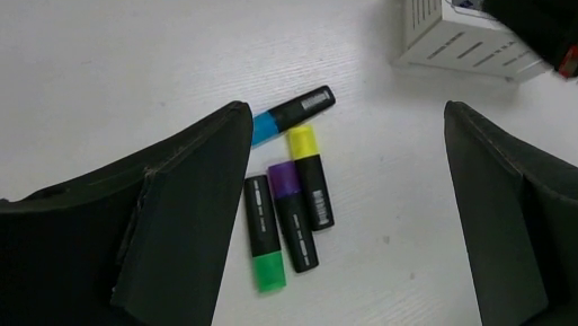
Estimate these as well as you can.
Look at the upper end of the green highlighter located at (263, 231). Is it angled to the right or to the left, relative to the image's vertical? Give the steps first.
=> Ends: upper (255, 176); lower (271, 291)
Result: to the left
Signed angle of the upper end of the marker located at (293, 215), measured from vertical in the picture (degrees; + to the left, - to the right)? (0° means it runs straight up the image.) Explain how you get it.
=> Ends: upper (280, 163); lower (306, 270)
Result: 14
